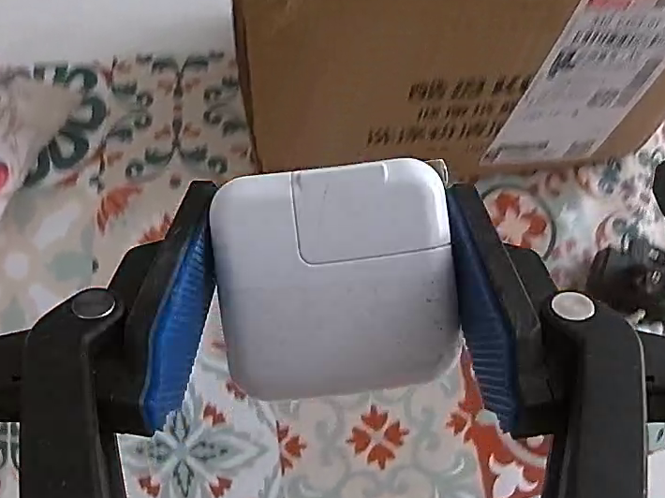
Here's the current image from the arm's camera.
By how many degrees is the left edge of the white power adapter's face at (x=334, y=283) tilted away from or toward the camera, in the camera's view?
0 deg
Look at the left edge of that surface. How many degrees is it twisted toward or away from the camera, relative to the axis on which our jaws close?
2 deg away
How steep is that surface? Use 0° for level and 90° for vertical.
25 deg
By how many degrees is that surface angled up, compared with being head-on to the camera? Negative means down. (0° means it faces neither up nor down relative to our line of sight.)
-8
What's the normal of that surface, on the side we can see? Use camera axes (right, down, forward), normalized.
(-0.01, 0.09, -1.00)
